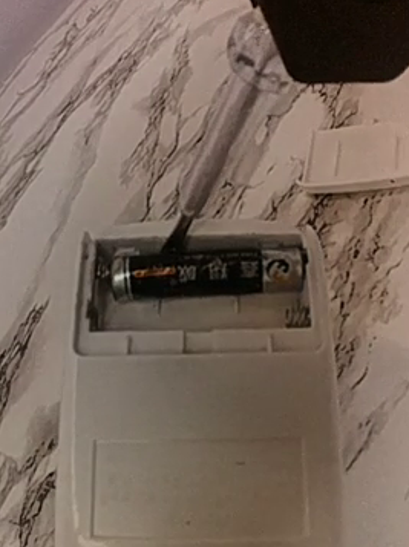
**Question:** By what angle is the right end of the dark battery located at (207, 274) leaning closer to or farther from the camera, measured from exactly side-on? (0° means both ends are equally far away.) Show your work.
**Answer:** Ends: right (304, 268); left (111, 281)
Axis, left to right (right, down, forward): x=1.00, y=-0.07, z=0.01
Result: Farther by 1 degree

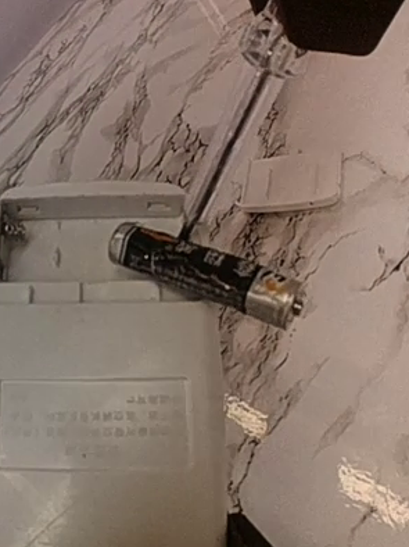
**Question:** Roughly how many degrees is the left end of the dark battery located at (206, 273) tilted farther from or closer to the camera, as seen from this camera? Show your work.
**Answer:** Ends: left (110, 240); right (302, 308)
Axis, right to left (right, down, forward): x=-0.88, y=-0.31, z=0.37
Result: Farther by 22 degrees

